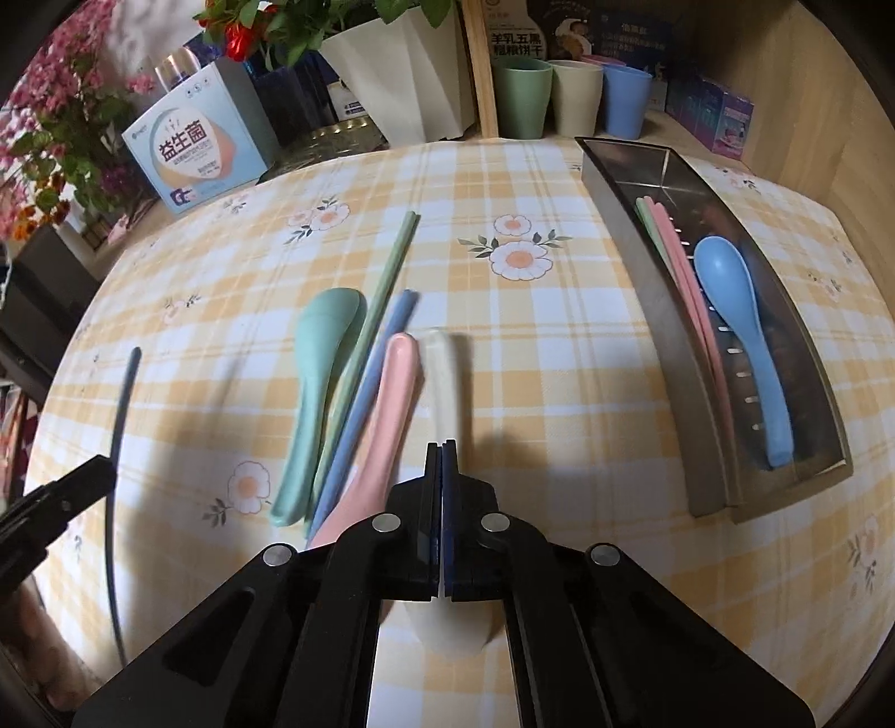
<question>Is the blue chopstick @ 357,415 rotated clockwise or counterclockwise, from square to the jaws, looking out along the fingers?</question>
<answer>CW</answer>
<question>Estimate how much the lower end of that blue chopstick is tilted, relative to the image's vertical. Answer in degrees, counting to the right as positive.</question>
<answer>-20</answer>
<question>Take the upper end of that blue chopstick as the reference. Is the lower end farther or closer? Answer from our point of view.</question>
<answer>closer</answer>
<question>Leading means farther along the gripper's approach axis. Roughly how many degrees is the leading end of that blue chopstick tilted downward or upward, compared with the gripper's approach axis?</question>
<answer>45 degrees up</answer>
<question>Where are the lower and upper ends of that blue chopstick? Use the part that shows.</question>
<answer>314,543 and 408,288</answer>
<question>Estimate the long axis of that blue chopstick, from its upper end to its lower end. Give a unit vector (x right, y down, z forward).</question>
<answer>x=-0.23, y=0.83, z=-0.51</answer>
